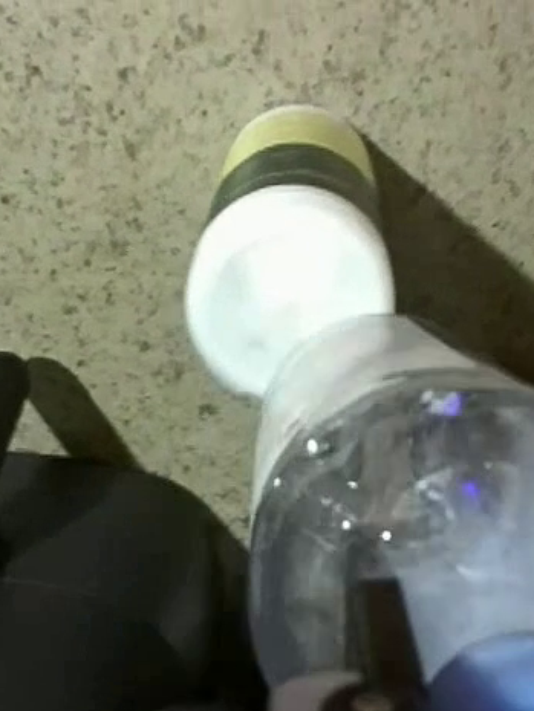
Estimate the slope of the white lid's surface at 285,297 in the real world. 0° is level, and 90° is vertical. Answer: 5 deg.
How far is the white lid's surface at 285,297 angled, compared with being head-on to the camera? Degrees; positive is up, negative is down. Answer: -12
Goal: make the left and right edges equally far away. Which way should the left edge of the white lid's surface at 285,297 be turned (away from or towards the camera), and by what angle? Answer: Turn it 1 deg towards the camera.
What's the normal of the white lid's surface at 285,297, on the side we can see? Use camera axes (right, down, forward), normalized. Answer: (-0.03, 0.26, -0.96)
